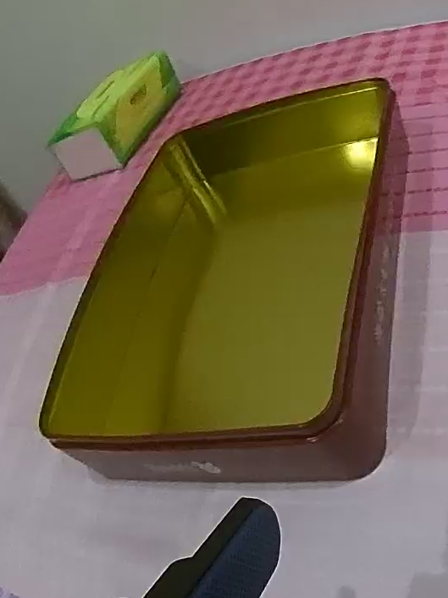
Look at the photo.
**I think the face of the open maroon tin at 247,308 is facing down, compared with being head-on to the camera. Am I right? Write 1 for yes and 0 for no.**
0

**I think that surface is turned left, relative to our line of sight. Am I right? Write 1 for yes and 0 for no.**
1

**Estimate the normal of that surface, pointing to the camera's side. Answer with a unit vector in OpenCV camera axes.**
[-0.49, -0.59, -0.64]

